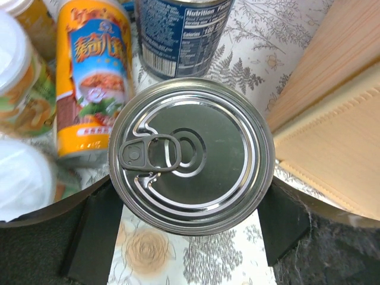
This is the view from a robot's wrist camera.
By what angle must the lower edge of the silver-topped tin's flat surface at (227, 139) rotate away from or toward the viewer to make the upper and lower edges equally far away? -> turn it away from the viewer by 12 degrees
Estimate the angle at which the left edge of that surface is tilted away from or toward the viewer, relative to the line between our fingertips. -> toward by 2 degrees
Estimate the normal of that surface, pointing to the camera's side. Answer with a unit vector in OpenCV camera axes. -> x=0.02, y=-0.20, z=-0.98
